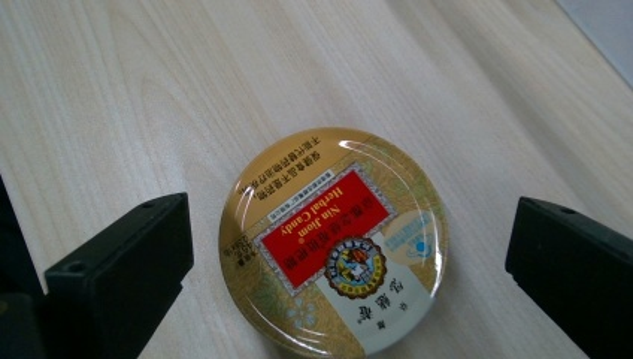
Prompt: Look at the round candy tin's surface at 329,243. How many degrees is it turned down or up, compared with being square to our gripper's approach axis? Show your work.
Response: Normal (right, down, forward): x=-0.04, y=-0.22, z=-0.97
Fingers: x=-0.01, y=-0.31, z=0.95
Result: Up by 31 deg

